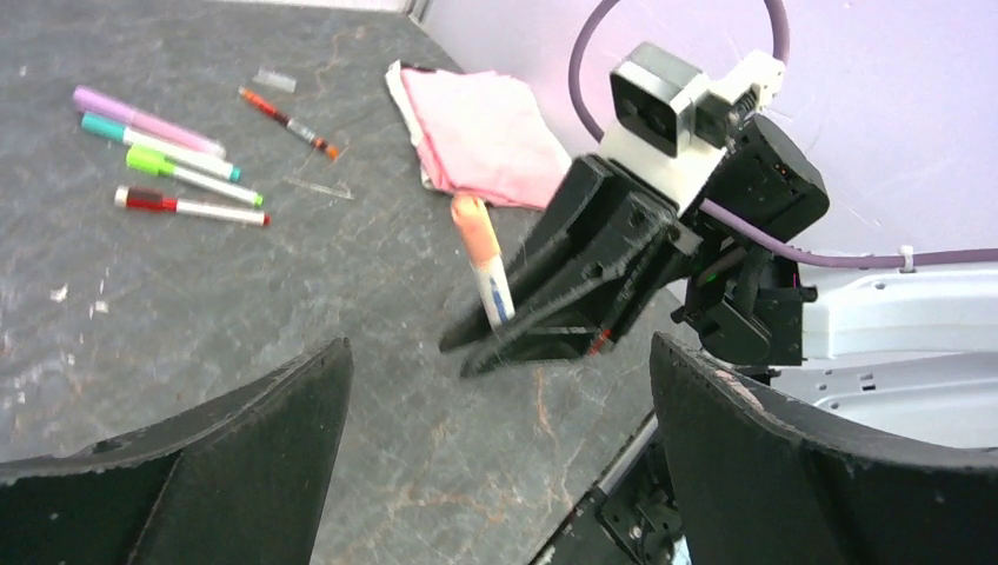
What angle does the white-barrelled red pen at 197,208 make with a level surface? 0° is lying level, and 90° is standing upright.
1°
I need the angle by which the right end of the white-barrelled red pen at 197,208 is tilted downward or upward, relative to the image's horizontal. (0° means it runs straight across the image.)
9° downward
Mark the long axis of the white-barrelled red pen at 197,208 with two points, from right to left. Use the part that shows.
269,219 and 114,196
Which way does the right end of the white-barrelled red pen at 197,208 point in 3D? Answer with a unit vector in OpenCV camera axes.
x=0.85, y=0.10, z=0.52
